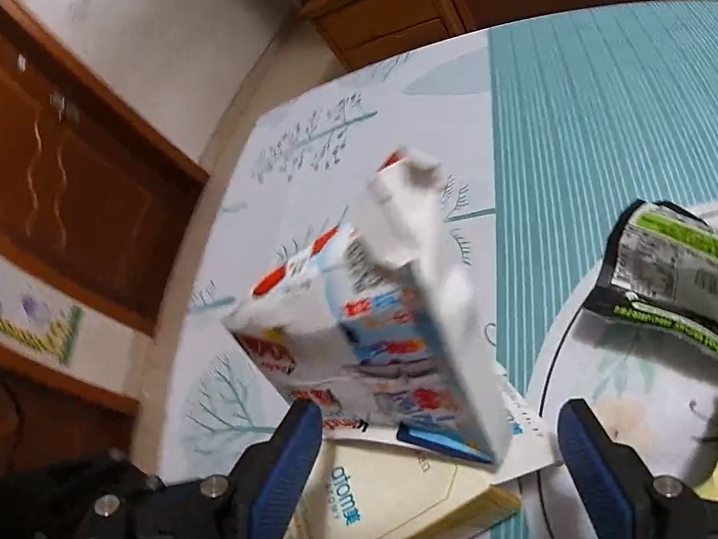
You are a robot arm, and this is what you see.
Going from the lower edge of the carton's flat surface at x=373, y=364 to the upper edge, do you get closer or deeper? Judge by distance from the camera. Closer
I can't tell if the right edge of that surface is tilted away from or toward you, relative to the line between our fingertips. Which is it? Toward
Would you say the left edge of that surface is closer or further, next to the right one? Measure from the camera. Further
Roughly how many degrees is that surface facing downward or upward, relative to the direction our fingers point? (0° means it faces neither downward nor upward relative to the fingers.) 19 degrees down
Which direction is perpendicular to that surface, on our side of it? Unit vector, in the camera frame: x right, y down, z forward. (-0.41, 0.48, -0.78)
